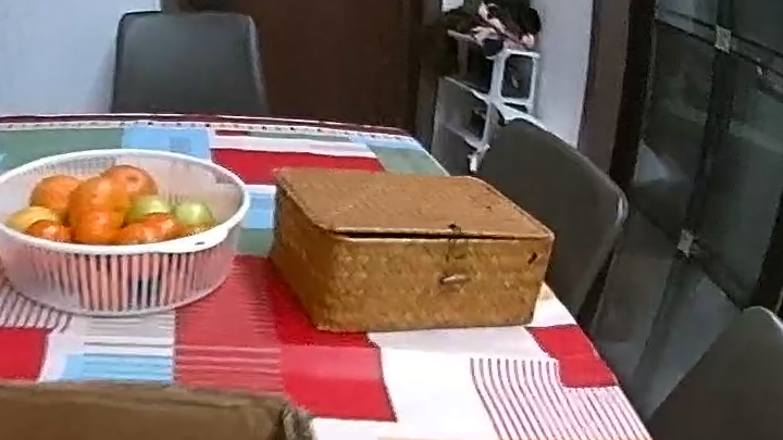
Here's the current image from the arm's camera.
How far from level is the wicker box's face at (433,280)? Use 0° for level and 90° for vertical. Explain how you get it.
Normal (right, down, forward): x=0.43, y=0.36, z=-0.83
Up: x=0.17, y=-0.92, z=-0.36
Result: 87°
